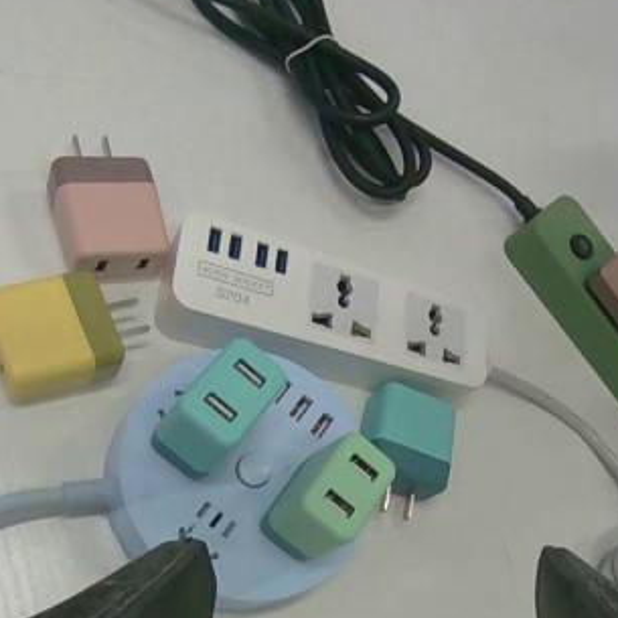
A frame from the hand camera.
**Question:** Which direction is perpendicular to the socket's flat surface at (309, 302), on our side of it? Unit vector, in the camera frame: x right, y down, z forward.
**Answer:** [0.38, -0.43, -0.82]

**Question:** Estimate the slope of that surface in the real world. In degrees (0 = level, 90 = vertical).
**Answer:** 0 deg

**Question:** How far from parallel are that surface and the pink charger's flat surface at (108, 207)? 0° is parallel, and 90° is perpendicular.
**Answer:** 2 deg

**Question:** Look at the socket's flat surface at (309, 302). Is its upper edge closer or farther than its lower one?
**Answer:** farther

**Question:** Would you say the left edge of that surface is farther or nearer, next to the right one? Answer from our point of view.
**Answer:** nearer

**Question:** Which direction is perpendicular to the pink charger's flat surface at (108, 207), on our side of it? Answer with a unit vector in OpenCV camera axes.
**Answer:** [0.37, -0.40, -0.84]

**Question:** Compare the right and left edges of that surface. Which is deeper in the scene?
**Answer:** right

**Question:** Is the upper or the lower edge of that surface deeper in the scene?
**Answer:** upper

